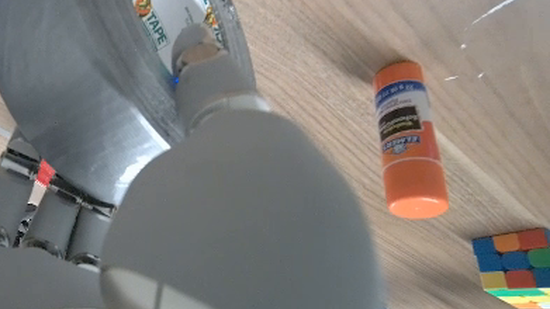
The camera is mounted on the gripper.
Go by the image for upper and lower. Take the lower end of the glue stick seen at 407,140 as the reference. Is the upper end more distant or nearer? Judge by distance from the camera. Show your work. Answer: Ends: upper 394,64; lower 421,218
Axis, lower to upper (right, down, forward): x=0.01, y=-0.83, z=0.56
Result: more distant
